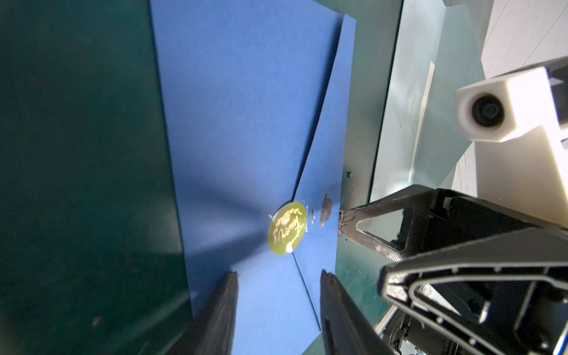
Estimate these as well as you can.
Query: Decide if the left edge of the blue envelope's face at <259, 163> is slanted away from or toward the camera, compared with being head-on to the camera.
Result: toward the camera
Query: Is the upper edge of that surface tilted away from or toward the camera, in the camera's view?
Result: toward the camera
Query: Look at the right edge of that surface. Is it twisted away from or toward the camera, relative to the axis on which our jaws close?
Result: away from the camera
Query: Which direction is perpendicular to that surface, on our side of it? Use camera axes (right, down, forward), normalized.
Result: (0.67, 0.21, -0.72)
